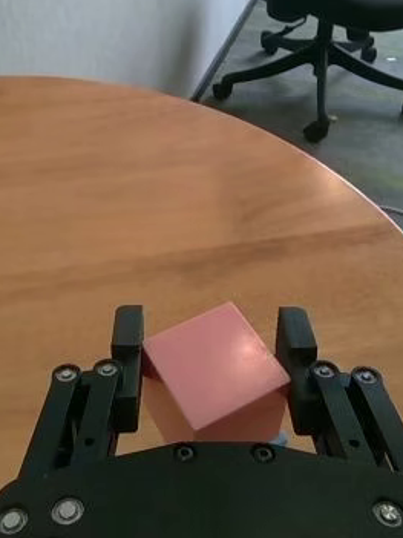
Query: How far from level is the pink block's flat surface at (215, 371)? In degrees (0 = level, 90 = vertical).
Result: 2°.
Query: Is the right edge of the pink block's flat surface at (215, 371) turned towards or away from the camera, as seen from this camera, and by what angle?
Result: 0°.
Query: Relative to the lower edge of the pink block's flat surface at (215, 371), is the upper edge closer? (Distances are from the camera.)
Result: Nope.
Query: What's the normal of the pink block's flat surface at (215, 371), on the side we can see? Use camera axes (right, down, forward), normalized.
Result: (-0.01, -0.71, -0.70)
